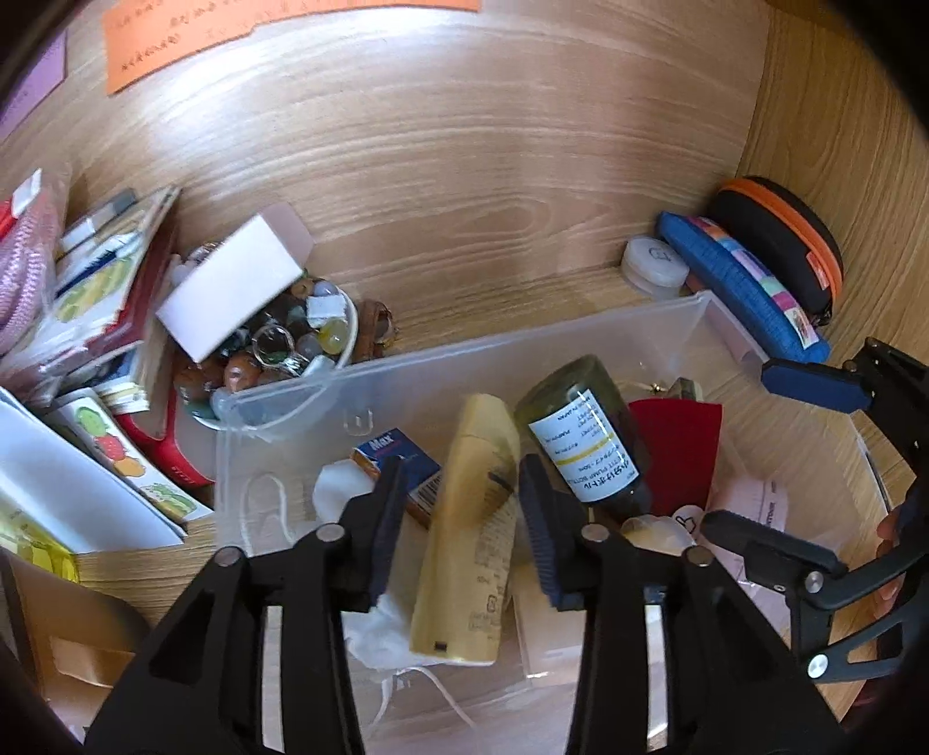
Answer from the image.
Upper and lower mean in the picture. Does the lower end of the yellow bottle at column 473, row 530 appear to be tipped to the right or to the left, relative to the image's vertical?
left
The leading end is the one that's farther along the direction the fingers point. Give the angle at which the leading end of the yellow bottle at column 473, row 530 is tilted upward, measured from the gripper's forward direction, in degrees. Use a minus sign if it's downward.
34
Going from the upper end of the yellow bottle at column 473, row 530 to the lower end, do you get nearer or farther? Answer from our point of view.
nearer
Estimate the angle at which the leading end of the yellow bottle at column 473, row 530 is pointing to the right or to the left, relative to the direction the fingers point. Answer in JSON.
{"direction": "right", "degrees": 11}
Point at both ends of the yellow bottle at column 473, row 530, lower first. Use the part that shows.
column 449, row 661 and column 493, row 395
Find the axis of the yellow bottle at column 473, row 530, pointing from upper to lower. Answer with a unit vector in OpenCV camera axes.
x=-0.16, y=0.75, z=-0.64
